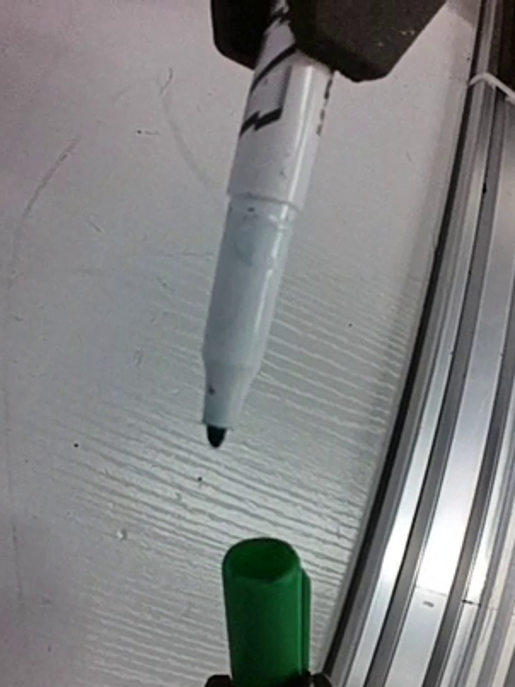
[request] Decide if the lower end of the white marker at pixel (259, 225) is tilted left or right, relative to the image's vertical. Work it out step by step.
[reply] Ends: lower (214, 445); upper (309, 5)
Result: left
